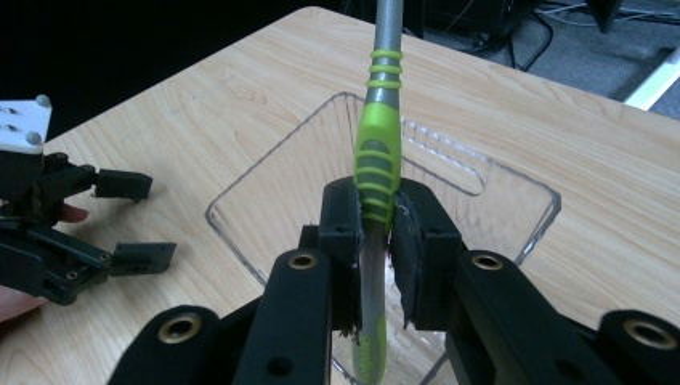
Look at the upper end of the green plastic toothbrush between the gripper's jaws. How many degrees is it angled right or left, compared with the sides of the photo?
3 deg right
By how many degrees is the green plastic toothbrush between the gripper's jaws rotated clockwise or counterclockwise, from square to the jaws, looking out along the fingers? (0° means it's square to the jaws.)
2 deg clockwise
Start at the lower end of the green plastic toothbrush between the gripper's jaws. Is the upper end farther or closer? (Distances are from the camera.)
closer
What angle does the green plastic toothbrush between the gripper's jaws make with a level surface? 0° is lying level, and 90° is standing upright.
47 deg
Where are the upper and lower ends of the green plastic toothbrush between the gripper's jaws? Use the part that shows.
387,0 and 369,383
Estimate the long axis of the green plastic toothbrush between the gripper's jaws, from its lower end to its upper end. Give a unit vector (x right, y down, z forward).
x=0.03, y=-0.99, z=-0.13
